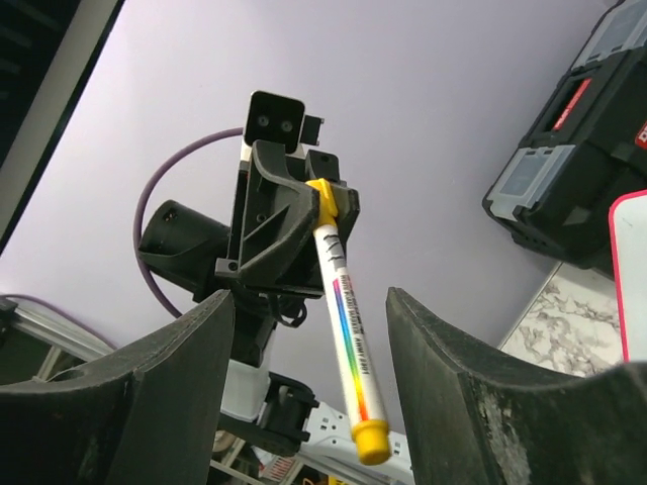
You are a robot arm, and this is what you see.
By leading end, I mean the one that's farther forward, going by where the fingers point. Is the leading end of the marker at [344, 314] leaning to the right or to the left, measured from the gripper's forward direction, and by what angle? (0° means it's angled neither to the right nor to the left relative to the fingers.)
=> To the left by 7 deg
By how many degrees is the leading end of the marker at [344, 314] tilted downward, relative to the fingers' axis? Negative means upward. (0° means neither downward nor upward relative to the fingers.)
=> 13
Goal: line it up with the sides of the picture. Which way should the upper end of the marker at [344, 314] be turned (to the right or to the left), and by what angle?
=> Turn it to the right by 12 deg
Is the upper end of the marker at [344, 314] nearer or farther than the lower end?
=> Farther
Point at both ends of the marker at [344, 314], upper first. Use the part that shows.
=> [315, 180] and [376, 464]
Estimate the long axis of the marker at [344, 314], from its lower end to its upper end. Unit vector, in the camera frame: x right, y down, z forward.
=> (-0.11, -0.59, 0.80)
